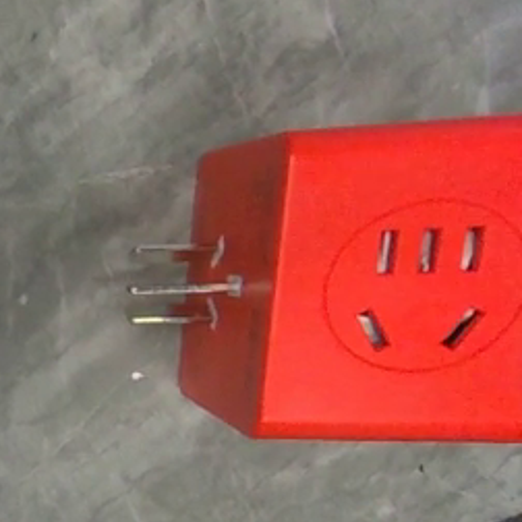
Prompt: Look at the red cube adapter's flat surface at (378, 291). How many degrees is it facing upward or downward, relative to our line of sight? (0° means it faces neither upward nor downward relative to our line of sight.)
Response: 7 degrees downward

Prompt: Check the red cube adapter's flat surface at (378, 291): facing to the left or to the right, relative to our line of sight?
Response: to the right

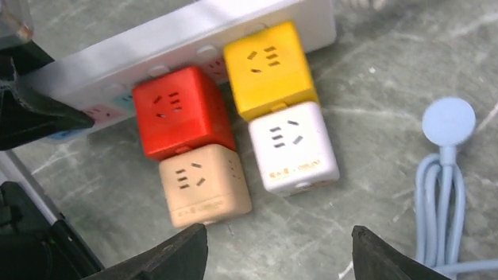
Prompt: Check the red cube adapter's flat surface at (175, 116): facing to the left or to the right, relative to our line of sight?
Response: to the left

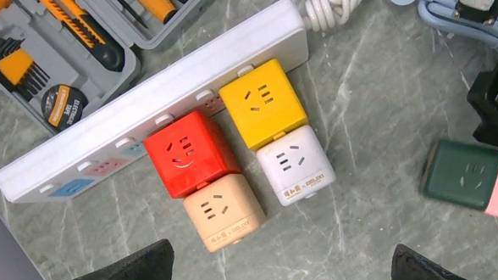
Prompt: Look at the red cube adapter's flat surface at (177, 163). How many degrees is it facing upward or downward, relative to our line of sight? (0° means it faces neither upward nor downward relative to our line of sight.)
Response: 4 degrees upward

